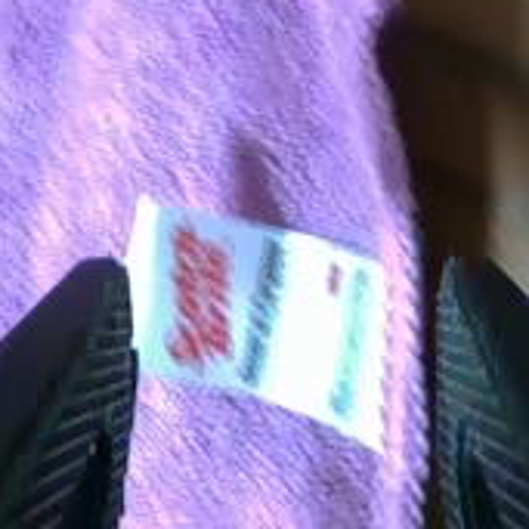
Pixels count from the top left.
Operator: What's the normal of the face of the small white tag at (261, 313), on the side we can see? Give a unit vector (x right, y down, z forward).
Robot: x=-0.57, y=0.12, z=-0.81
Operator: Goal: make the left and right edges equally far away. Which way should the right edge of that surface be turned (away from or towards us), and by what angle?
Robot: turn it away from us by 36 degrees
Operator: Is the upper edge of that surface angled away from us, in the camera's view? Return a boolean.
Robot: false
